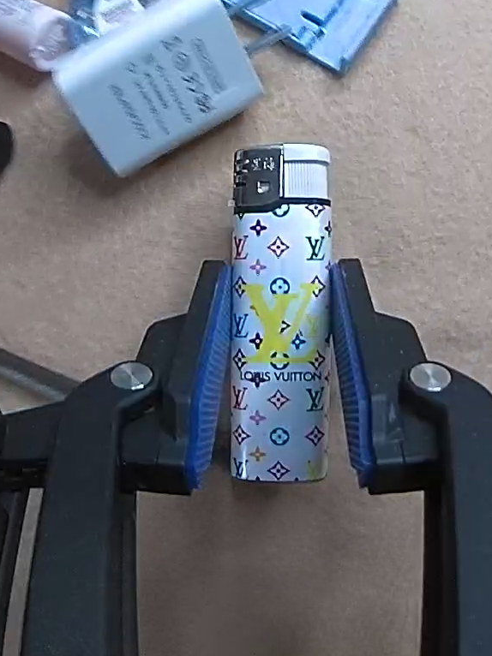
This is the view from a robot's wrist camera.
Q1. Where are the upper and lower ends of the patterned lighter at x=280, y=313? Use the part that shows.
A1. x=281, y=143 and x=278, y=481

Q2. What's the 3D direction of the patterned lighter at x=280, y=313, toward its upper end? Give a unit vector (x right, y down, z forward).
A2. (0.02, -0.99, -0.10)

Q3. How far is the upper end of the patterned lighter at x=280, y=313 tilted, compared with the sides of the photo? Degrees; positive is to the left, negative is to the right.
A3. -1

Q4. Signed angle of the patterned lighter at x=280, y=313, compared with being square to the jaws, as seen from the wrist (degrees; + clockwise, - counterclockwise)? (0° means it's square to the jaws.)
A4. 1

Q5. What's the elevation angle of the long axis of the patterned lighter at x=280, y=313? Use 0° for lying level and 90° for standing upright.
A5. 4°

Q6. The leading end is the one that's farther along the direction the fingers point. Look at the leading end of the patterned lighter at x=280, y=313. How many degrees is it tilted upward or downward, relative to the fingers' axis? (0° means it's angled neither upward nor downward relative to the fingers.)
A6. up by 60°

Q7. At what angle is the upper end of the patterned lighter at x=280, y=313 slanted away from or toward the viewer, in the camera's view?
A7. toward by 5°

